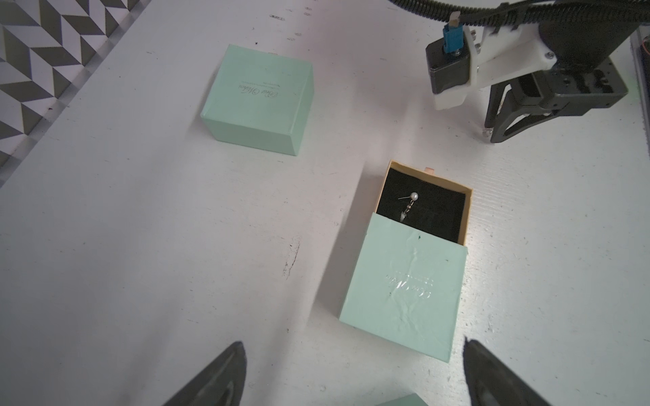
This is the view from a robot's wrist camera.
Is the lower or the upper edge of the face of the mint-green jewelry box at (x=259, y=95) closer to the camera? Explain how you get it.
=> Normal (right, down, forward): (0.01, -0.32, -0.95)
Result: Lower
